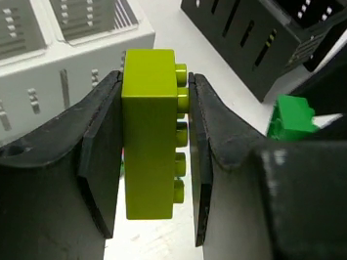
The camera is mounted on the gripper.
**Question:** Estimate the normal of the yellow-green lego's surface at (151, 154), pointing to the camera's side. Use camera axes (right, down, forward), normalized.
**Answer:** x=0.04, y=0.68, z=-0.73

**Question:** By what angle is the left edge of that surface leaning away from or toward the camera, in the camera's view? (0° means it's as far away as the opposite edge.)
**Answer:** 0 degrees

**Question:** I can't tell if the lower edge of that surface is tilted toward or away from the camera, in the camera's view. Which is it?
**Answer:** Away

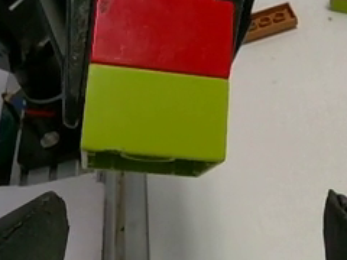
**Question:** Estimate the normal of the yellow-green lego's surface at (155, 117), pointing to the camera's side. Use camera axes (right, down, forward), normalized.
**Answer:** x=0.12, y=-0.15, z=-0.98

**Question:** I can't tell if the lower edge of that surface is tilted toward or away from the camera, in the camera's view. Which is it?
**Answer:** Toward

